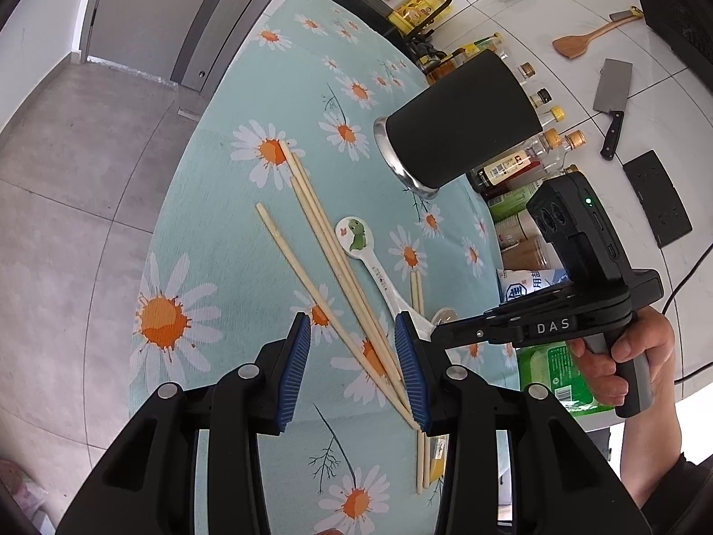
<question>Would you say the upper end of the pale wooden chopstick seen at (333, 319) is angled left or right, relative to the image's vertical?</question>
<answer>left</answer>
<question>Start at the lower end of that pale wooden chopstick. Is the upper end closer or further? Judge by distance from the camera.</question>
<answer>closer</answer>
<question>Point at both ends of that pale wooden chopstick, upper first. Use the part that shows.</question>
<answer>(256, 203) and (417, 429)</answer>
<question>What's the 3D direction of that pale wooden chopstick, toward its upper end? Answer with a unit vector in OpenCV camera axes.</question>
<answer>x=-0.54, y=-0.83, z=-0.15</answer>
